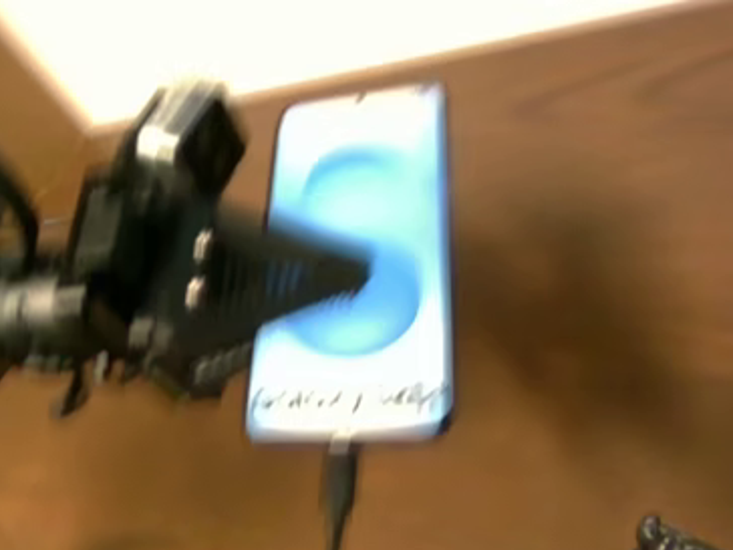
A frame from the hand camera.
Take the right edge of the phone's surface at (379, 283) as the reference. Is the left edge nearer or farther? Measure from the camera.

Farther

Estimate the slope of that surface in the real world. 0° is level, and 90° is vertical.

16°

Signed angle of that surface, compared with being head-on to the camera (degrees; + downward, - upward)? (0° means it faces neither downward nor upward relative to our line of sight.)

-32

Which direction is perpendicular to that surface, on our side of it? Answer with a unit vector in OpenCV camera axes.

[-0.18, -0.53, -0.83]

